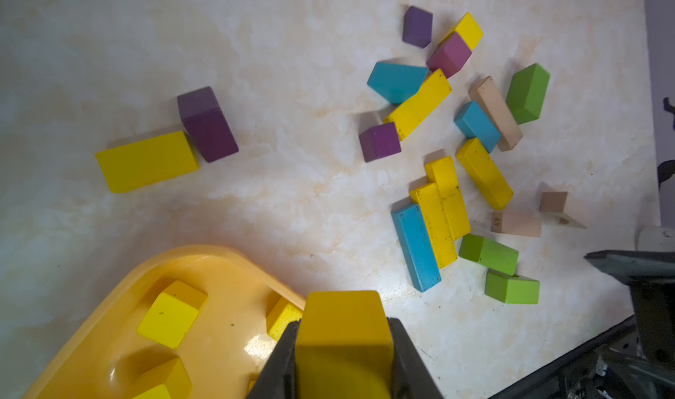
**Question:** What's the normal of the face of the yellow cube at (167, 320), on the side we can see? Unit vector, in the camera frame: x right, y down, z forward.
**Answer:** x=0.31, y=0.01, z=-0.95

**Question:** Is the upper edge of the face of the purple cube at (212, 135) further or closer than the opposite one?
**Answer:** closer

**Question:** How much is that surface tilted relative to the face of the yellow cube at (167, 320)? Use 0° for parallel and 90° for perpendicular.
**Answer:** 45°

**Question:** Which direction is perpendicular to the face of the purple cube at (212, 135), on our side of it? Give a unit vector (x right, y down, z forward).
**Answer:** x=0.48, y=0.65, z=-0.59

